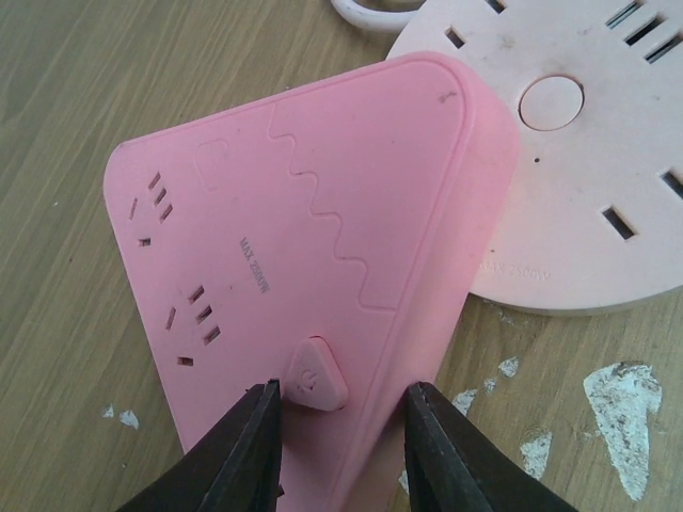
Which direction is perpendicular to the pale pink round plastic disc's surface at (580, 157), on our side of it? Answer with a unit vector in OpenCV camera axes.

x=-0.43, y=-0.20, z=-0.88

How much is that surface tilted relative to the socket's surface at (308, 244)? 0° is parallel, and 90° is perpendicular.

11°.

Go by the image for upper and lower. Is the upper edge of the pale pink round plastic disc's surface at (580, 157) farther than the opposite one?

Yes.

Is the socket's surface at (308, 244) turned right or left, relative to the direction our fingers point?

Left.

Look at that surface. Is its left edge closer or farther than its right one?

Farther.

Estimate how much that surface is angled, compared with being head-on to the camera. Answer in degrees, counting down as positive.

-8

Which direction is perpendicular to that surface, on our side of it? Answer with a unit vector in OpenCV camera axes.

x=-0.56, y=-0.08, z=-0.82

